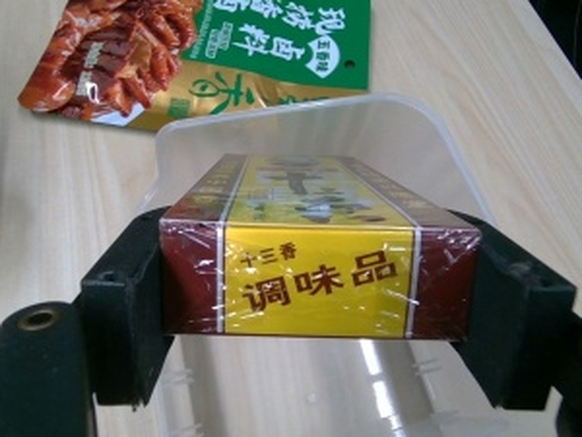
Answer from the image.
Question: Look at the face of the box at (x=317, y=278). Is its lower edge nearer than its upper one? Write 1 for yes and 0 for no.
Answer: 0

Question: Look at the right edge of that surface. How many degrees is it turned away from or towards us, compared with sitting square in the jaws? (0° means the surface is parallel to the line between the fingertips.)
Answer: 0°

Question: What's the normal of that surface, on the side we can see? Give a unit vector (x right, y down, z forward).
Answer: [0.07, 0.26, -0.96]

